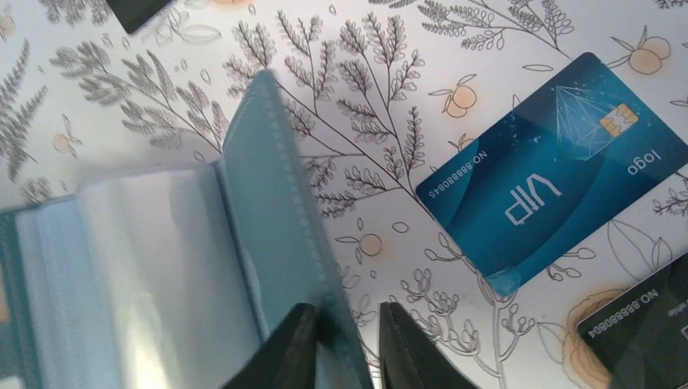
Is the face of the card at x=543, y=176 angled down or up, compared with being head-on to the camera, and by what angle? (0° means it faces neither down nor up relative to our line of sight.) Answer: 8 degrees up
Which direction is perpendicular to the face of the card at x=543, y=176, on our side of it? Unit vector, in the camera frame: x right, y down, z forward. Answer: x=-0.17, y=-0.08, z=-0.98
